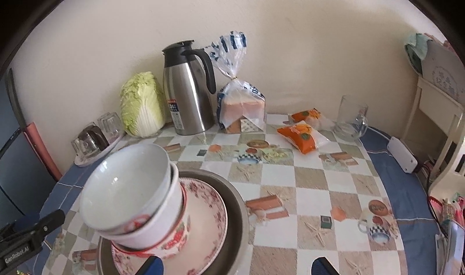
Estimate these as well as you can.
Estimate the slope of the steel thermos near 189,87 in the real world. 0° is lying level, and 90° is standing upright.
82 deg
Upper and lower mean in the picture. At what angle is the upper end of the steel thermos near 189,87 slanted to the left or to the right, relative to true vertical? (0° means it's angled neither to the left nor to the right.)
Right by 4 deg
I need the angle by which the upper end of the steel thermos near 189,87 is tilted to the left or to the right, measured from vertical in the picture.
Left by 8 deg
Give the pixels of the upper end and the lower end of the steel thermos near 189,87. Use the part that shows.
183,40 and 196,134
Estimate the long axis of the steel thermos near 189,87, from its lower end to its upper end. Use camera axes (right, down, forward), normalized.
(-0.06, -0.92, -0.40)
